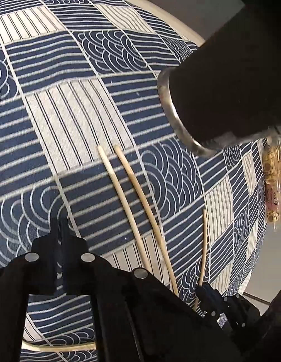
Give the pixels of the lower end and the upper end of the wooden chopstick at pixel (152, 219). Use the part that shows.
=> (177, 296) and (115, 145)
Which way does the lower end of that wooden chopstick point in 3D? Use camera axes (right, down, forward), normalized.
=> [0.44, 0.86, 0.26]
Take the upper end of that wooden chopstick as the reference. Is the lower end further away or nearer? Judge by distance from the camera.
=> further away
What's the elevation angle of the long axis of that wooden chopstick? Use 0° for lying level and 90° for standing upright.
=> 2 degrees
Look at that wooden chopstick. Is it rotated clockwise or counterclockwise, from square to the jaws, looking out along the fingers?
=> CCW
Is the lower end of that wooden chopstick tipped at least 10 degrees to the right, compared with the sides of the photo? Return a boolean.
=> true
